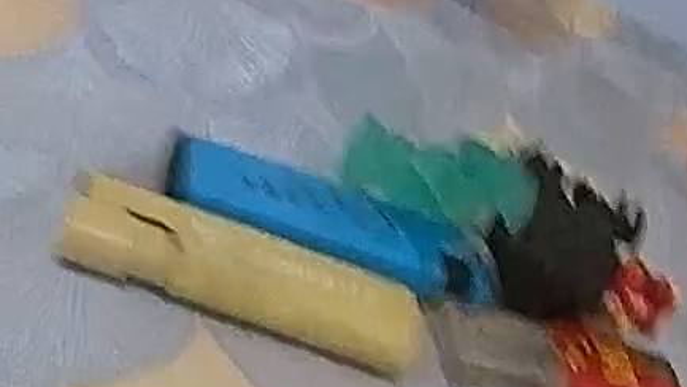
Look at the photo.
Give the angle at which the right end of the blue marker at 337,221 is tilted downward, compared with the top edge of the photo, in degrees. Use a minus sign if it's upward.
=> 21
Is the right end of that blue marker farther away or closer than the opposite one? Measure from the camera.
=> Farther away.
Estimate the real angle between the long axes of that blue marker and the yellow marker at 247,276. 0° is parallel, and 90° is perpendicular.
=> 2°.
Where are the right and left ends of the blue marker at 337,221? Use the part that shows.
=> 501,288 and 170,160
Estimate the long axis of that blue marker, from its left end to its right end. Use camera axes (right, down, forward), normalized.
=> (0.90, 0.33, 0.27)
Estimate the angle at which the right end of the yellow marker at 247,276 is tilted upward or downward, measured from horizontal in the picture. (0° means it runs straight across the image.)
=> Down by 21°.
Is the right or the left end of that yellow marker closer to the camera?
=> Left.
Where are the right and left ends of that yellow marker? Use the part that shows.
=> 425,346 and 67,209
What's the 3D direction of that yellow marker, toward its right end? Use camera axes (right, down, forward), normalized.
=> (0.91, 0.35, 0.24)
